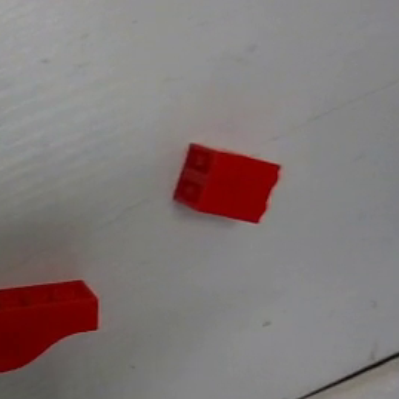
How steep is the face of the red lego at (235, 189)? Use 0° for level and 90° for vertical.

2 degrees

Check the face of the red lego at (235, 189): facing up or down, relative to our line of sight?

down

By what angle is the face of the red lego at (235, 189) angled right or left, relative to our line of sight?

right by 28 degrees

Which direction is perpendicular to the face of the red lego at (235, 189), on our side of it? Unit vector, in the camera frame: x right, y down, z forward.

(0.41, 0.20, -0.89)

